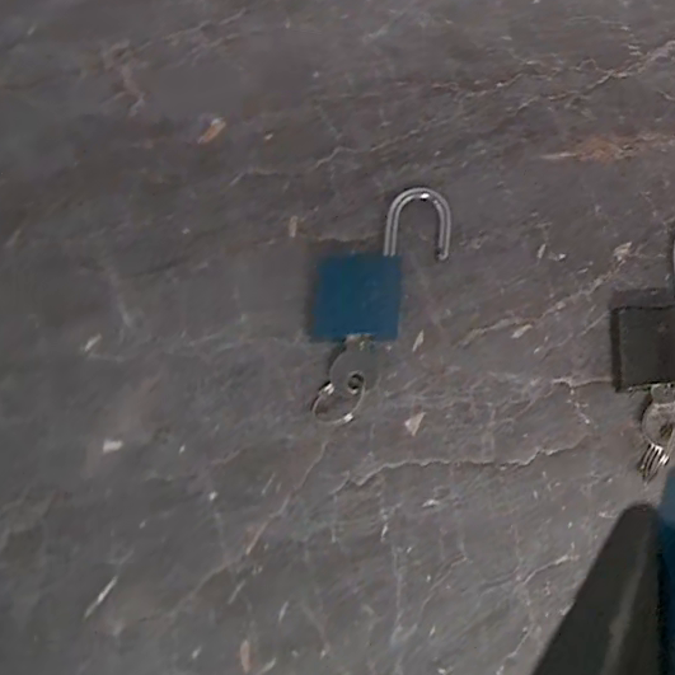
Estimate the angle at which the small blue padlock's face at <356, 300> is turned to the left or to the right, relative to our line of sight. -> right by 3°
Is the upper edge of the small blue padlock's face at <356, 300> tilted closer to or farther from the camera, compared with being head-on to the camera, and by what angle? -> farther by 9°
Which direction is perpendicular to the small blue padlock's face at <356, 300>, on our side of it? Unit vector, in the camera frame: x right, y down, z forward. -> x=0.03, y=-0.12, z=-0.99
